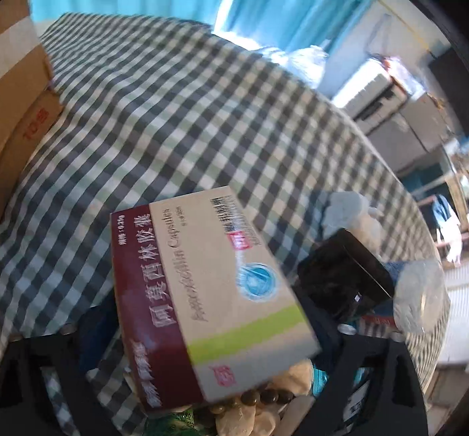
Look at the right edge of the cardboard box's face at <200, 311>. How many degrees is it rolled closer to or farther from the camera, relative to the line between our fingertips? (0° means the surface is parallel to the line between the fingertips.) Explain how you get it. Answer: Normal (right, down, forward): [0.12, -0.63, -0.77]
Line between the fingertips: [0.99, 0.01, 0.15]
Result: 0 degrees
